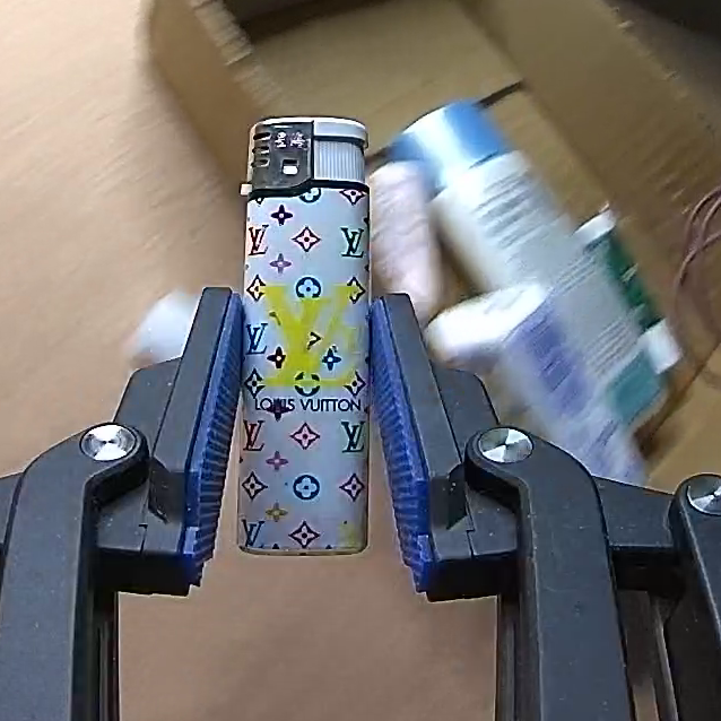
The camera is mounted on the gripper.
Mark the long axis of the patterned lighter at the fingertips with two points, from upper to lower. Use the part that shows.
[308, 118] and [302, 553]

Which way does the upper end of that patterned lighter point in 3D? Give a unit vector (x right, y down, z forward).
(-0.01, -0.99, 0.11)

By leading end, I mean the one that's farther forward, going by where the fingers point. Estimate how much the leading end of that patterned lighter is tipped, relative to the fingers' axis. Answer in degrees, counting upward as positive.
49

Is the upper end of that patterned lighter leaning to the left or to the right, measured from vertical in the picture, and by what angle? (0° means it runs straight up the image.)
To the right by 1 degree

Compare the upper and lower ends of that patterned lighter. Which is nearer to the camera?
The lower end

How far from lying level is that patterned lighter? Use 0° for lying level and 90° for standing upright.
9 degrees

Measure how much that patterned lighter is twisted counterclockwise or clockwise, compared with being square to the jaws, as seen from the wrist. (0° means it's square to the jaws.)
Clockwise by 1 degree

